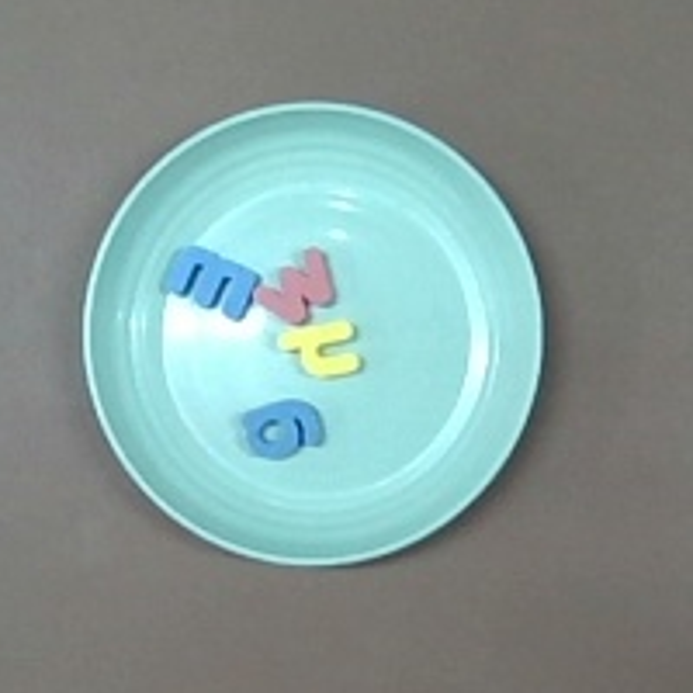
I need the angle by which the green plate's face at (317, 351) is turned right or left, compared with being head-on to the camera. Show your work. Normal (right, down, forward): [-0.04, -0.07, -1.00]
Result: left by 4 degrees
